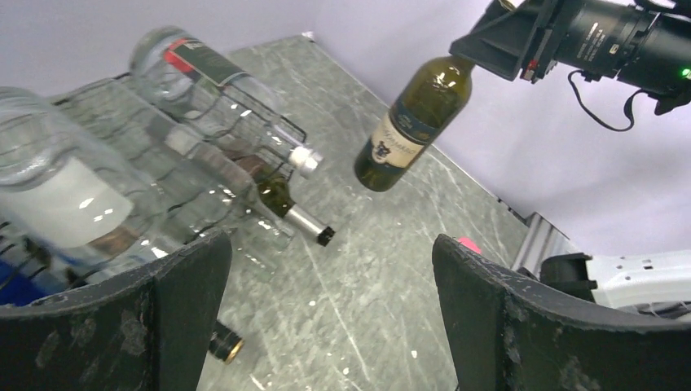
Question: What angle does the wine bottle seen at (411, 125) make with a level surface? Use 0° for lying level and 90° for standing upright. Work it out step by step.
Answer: Ends: upper (465, 57); lower (364, 185)
Axis, lower to upper (right, down, forward): [0.44, -0.58, -0.69]
Up: [0.37, -0.57, -0.73]
Result: 86°.

